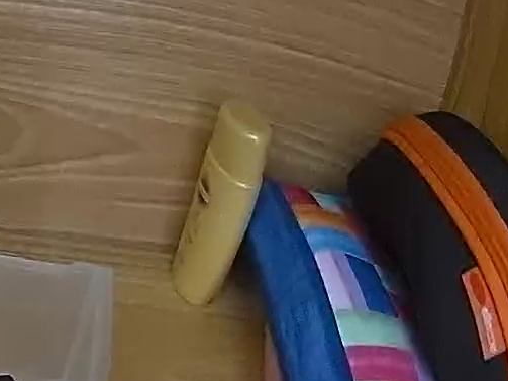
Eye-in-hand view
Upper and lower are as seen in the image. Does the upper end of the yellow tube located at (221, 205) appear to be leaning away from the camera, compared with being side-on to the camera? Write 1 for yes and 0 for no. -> 0
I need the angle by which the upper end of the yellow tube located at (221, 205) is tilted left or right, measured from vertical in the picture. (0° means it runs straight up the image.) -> Right by 18 deg.
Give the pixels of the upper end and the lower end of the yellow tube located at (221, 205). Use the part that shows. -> (249, 107) and (185, 302)
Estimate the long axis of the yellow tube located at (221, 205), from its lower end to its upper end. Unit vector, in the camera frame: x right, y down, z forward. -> [0.32, -0.83, -0.46]
